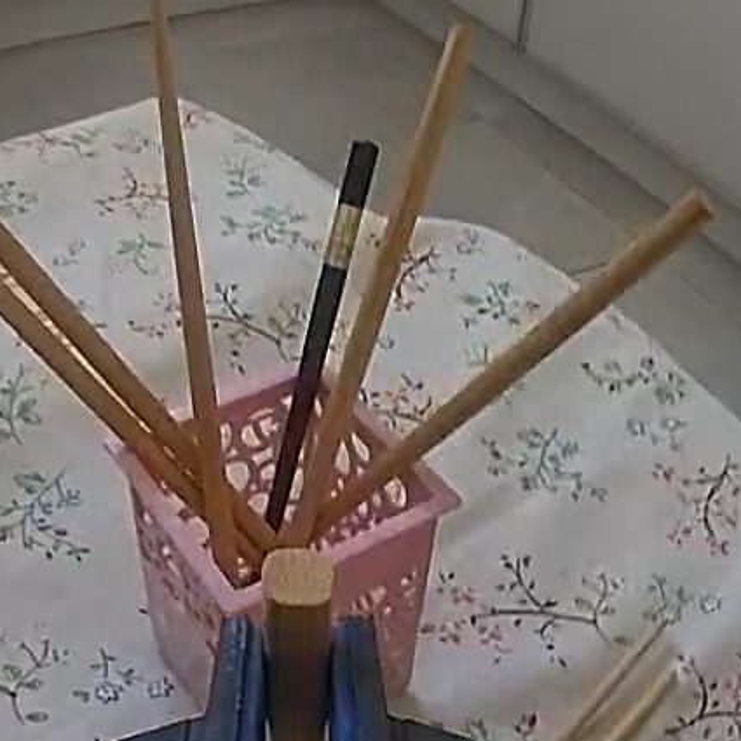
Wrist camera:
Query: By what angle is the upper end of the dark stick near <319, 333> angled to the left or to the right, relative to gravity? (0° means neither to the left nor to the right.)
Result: 11° to the right
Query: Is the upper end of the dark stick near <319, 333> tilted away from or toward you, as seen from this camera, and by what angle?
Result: 5° toward me
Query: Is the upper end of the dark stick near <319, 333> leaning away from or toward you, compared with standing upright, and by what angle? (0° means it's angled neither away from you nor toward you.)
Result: 36° away from me
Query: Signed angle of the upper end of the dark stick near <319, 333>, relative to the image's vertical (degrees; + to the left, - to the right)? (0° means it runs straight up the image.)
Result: -14
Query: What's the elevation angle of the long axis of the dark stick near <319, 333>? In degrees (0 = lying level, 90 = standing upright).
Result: 54°
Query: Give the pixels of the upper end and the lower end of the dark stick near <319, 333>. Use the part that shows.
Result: <366, 140> and <271, 527>
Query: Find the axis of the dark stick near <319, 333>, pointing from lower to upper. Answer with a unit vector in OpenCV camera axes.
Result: (0.24, -0.96, -0.10)
